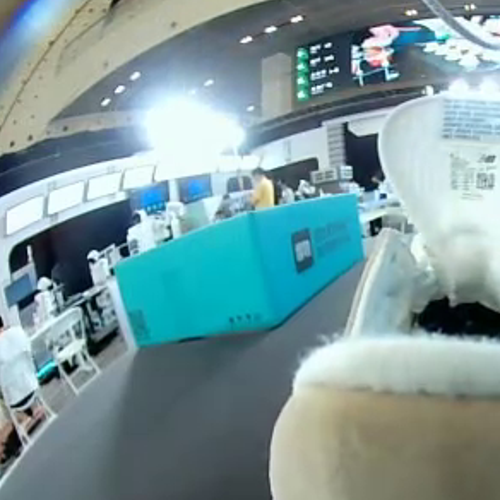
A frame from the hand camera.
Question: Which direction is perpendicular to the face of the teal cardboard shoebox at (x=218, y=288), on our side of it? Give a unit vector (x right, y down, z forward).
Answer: x=-0.54, y=0.23, z=-0.81

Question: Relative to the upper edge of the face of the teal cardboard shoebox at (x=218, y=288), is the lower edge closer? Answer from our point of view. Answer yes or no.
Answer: no

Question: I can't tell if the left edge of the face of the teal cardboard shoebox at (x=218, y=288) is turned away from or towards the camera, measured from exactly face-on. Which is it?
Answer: away

